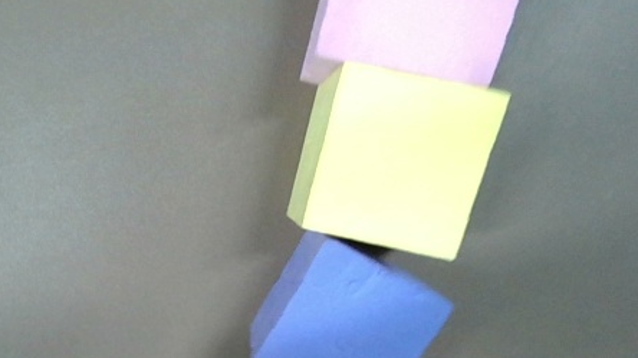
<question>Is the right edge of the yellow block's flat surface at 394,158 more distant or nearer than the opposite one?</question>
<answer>More distant</answer>
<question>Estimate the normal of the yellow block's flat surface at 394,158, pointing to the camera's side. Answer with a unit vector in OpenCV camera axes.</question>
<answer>(0.14, 0.02, -0.99)</answer>
